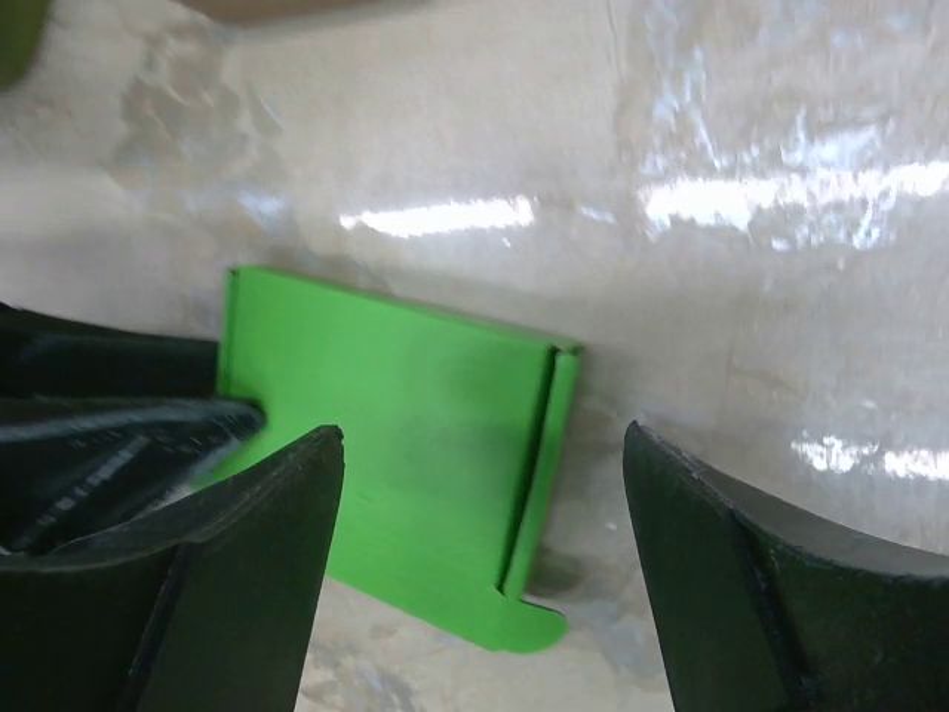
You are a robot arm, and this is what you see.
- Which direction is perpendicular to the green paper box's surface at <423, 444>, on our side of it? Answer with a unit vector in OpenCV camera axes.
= [-0.40, 0.11, -0.91]
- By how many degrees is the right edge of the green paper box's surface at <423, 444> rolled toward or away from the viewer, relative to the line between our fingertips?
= Toward by 22°
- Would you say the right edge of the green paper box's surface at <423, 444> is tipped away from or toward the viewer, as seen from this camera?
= Toward
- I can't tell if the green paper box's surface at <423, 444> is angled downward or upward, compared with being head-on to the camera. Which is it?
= Down
